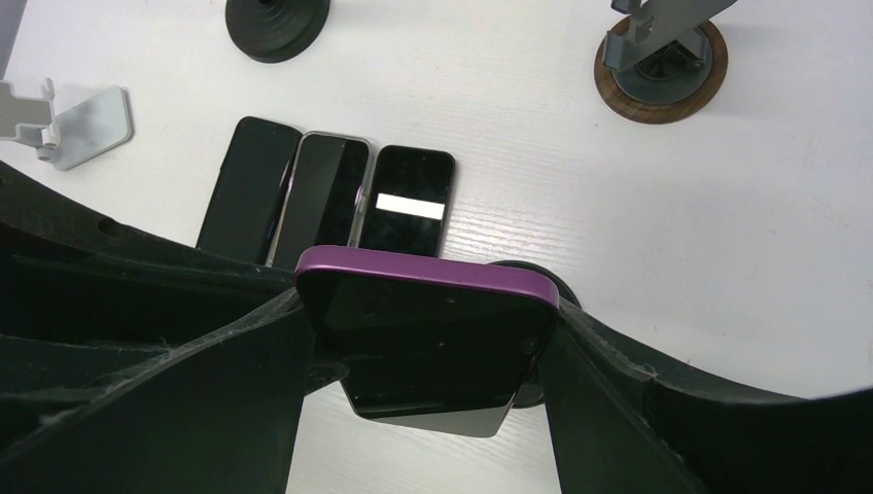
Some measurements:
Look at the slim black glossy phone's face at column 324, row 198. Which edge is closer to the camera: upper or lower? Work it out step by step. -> Normal (right, down, forward): (-0.26, -0.09, -0.96)
Result: Lower
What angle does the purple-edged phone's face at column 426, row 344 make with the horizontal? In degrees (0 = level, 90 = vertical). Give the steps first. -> Normal (right, down, forward): (-0.11, 0.77, -0.63)
Up: (-0.25, -0.10, -0.96)
Result: 57 degrees
